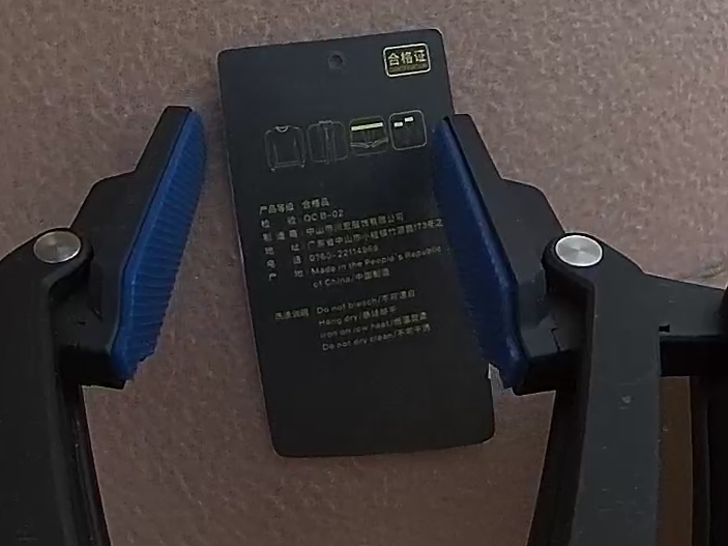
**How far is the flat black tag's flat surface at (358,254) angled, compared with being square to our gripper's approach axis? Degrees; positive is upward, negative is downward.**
31

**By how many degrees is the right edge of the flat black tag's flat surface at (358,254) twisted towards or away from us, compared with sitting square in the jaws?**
6° away from us

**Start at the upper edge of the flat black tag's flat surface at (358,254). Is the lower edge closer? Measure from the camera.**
no

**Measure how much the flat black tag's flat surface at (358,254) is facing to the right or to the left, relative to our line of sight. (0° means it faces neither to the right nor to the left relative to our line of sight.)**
11° to the right

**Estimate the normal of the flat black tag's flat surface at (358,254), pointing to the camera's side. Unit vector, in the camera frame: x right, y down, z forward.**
(0.19, 0.22, -0.96)

